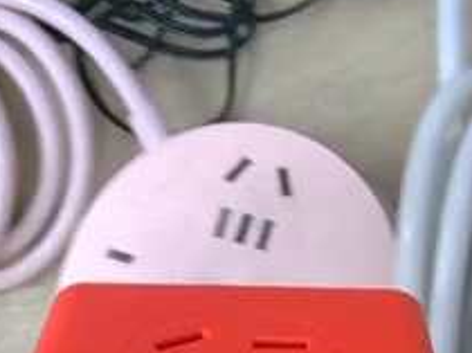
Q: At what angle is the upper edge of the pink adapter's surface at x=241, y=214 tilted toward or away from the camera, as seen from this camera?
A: 13° away from the camera
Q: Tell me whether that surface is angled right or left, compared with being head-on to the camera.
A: left
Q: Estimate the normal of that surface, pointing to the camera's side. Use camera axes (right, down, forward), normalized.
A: (-0.40, -0.24, -0.89)
